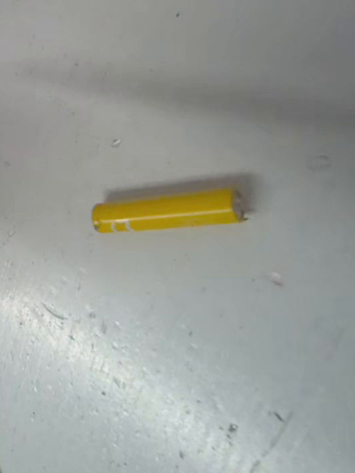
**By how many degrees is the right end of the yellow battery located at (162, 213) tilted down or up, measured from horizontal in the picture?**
7° up

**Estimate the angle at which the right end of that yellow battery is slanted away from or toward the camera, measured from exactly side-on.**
18° toward the camera

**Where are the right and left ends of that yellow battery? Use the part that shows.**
(241, 204) and (92, 221)

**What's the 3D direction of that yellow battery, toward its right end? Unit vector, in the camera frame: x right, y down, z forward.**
[0.95, -0.13, -0.29]

